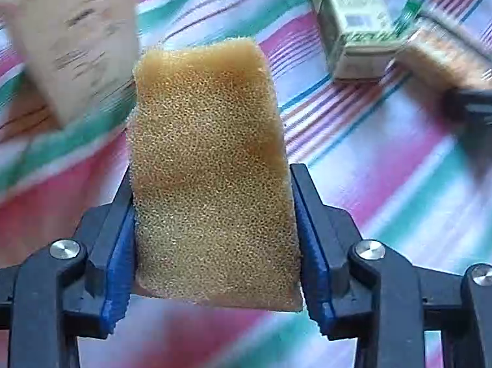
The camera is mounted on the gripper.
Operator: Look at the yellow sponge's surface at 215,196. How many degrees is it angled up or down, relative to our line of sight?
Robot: 0 degrees.
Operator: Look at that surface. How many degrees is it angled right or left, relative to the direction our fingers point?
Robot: 9 degrees left.
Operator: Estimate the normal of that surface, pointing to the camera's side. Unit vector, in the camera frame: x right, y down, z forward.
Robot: x=-0.04, y=-0.03, z=-1.00
